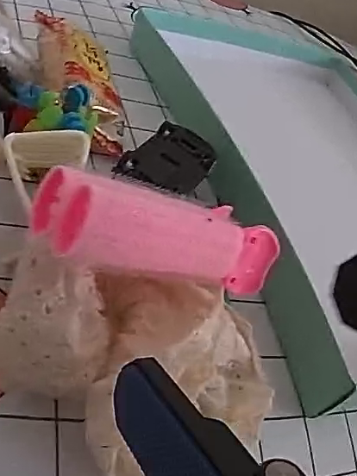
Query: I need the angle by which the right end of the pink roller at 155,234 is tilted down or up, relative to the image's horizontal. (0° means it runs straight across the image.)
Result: Down by 15°
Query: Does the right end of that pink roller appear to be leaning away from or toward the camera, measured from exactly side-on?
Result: Away
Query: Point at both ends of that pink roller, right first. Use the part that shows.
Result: 275,266 and 33,203
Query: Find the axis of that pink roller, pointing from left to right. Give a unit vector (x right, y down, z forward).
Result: x=0.59, y=0.15, z=0.79
